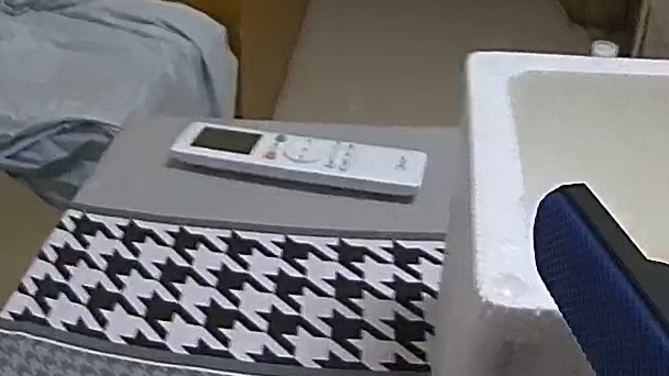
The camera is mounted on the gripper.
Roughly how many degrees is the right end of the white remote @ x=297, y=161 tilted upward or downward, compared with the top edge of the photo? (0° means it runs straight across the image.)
9° down.
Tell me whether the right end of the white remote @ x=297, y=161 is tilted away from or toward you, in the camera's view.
Toward.
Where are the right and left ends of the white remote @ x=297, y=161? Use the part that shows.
x=424, y=178 and x=171, y=140
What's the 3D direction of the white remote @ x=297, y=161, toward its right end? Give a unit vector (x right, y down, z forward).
(0.98, 0.15, -0.14)
